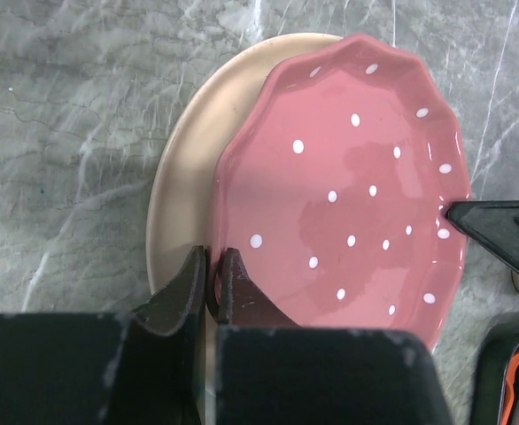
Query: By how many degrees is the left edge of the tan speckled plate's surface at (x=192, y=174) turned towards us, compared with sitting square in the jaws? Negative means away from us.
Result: 27
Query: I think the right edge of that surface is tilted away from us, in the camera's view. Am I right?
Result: Yep
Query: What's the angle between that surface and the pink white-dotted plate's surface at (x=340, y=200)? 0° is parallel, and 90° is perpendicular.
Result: 4 deg
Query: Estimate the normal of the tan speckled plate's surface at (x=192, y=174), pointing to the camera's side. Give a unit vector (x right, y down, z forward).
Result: [0.51, 0.06, -0.86]
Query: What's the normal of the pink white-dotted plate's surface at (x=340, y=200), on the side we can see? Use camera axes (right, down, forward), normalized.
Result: [0.55, 0.09, -0.83]
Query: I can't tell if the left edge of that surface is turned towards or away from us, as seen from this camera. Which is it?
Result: Towards
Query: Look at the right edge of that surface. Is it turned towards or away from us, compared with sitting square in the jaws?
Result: Away
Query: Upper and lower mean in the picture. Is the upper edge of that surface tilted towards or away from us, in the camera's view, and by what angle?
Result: Towards by 6 deg
